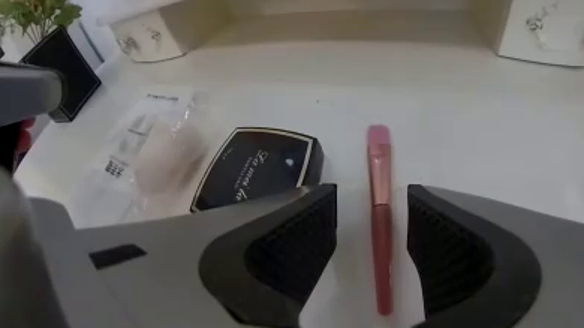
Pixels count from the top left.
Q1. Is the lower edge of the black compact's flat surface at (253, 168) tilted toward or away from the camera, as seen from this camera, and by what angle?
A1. Toward by 30 degrees

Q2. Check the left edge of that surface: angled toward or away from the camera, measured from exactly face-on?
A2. Away

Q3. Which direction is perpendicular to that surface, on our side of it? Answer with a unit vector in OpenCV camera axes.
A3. [-0.35, -0.45, -0.82]

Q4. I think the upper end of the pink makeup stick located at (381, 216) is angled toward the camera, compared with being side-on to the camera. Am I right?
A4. No

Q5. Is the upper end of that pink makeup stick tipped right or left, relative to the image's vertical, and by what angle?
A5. Left by 1 degree

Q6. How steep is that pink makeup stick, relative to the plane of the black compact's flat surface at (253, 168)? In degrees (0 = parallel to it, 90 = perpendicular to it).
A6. 5 degrees

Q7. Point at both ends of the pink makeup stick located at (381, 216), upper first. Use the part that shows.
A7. (379, 126) and (383, 315)

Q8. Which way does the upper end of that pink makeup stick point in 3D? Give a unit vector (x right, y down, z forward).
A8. [0.23, -0.85, 0.47]

